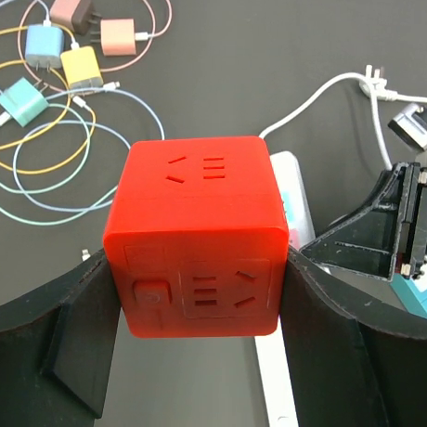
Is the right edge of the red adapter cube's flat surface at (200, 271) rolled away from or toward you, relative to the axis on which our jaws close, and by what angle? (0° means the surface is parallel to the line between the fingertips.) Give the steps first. Normal (right, down, forward): x=0.01, y=0.58, z=-0.81
Line between the fingertips: x=1.00, y=0.00, z=0.02
Result: Toward by 1°.
